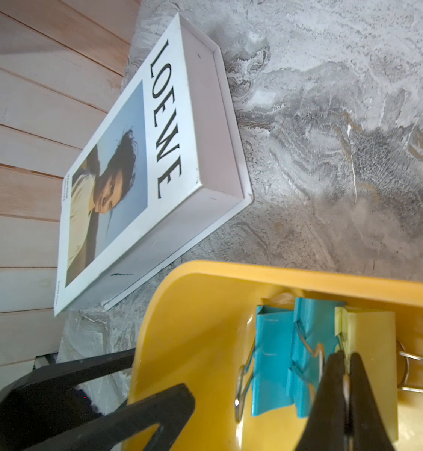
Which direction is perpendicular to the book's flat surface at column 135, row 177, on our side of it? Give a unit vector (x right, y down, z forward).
x=-0.84, y=-0.14, z=-0.52
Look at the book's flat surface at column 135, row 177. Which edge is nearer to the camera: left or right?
The right edge
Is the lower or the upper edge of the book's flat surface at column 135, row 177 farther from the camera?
The upper edge
